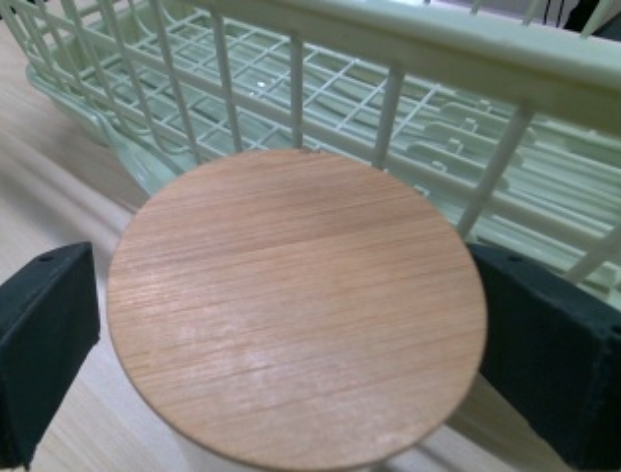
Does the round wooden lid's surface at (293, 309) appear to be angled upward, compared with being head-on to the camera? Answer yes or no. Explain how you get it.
Normal (right, down, forward): x=0.09, y=-0.65, z=-0.76
Result: Yes.
